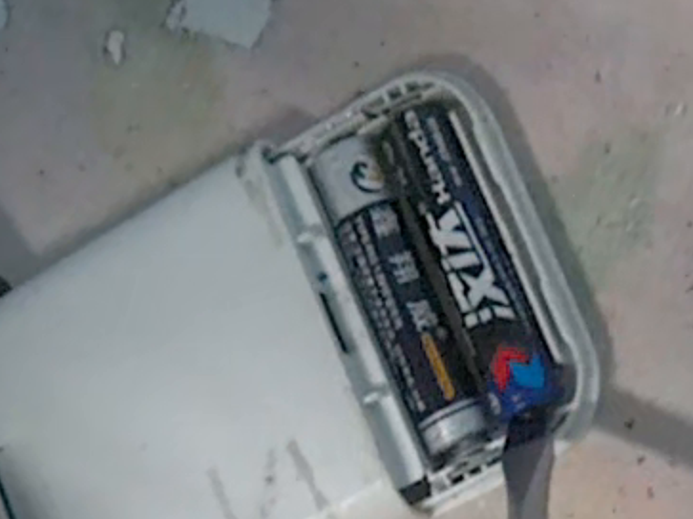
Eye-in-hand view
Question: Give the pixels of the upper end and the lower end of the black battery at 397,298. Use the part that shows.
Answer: 333,145 and 459,447

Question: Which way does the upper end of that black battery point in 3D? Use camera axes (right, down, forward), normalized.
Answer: x=-0.37, y=-0.85, z=0.37

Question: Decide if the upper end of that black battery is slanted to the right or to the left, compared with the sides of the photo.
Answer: To the left.

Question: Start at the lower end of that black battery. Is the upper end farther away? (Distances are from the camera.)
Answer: Yes.

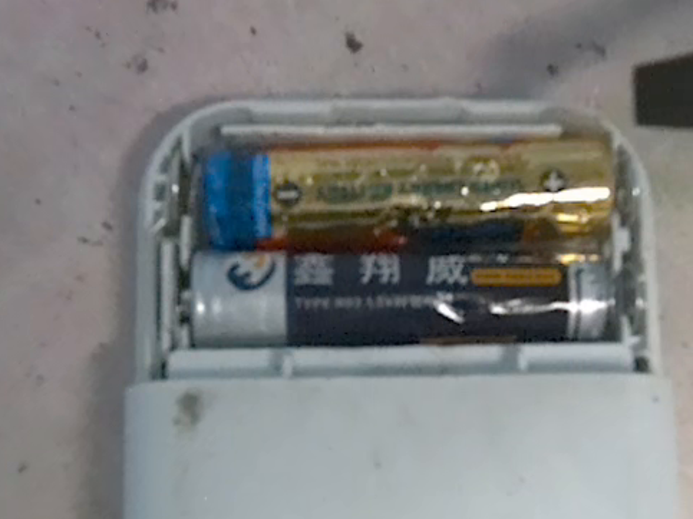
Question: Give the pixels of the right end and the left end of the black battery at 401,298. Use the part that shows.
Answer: 613,299 and 188,297

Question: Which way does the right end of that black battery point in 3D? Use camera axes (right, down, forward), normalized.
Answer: x=1.00, y=0.00, z=-0.01

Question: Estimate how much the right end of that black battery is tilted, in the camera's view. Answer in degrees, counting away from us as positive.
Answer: 3

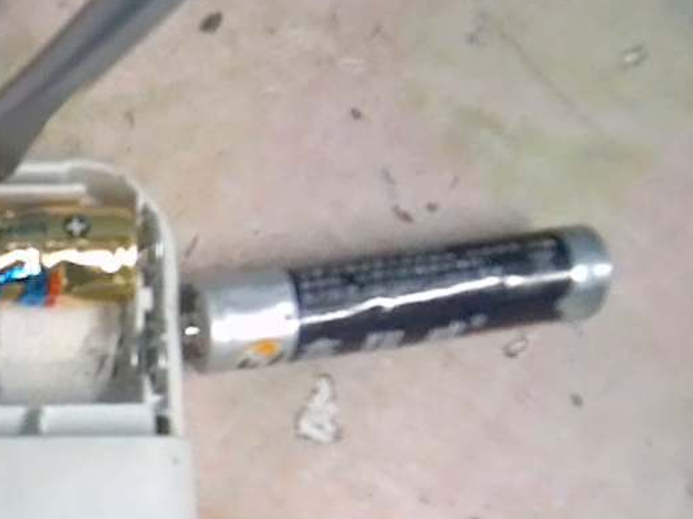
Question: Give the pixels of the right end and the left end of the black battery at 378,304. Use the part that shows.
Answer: 612,268 and 186,334

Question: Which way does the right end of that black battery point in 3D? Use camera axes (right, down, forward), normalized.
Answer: x=0.91, y=-0.11, z=0.40

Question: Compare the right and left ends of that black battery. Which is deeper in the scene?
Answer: The right end.

